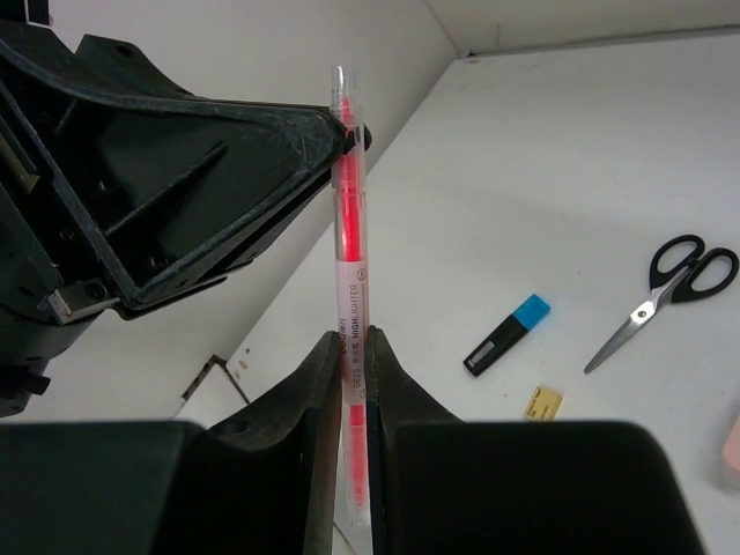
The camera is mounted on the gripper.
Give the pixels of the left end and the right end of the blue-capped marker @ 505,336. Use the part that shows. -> 468,371 and 543,300
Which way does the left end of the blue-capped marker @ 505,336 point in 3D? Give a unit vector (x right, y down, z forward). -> (-0.69, 0.71, 0.13)
